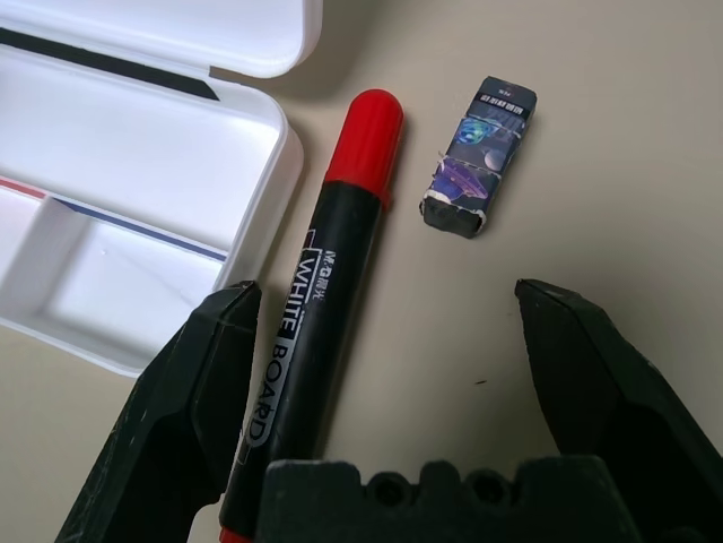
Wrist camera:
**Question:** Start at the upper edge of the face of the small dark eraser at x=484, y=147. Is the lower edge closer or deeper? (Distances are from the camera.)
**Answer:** closer

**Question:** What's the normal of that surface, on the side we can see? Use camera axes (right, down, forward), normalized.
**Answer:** x=-0.06, y=-0.24, z=-0.97

